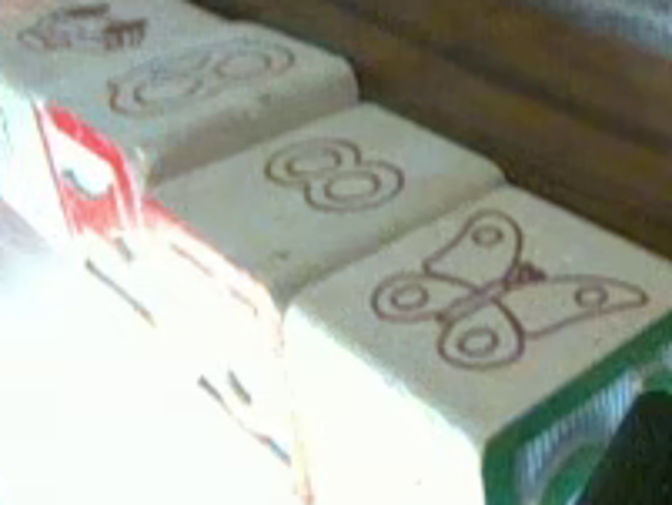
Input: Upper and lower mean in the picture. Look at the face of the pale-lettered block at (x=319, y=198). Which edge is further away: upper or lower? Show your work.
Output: Normal (right, down, forward): x=-0.16, y=-0.84, z=-0.52
Result: upper
